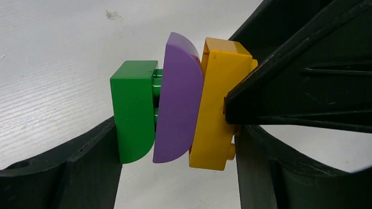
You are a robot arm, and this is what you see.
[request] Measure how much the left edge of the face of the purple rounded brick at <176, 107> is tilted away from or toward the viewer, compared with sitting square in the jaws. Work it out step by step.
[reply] Normal (right, down, forward): (0.00, 0.41, -0.91)
Line between the fingertips: (1.00, 0.00, -0.01)
Result: 1 deg toward
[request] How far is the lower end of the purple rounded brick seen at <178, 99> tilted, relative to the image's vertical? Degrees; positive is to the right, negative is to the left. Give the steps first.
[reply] Ends: lower <169, 164>; upper <188, 34>
Result: -8
